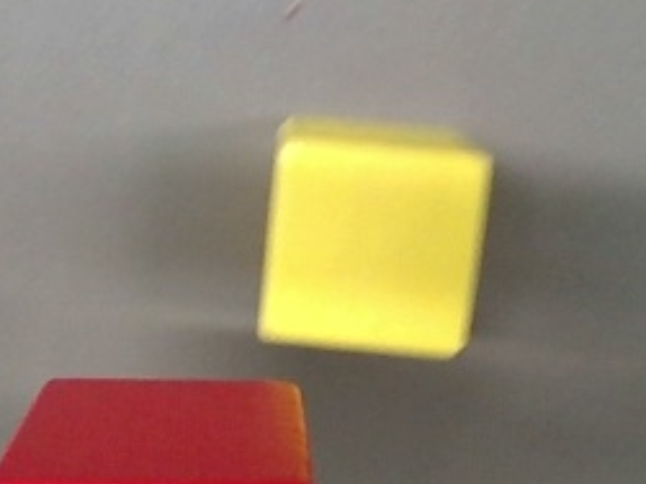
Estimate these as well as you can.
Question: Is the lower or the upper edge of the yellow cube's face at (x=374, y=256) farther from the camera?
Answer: lower

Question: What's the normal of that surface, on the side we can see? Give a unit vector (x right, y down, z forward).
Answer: [0.04, 0.23, -0.97]

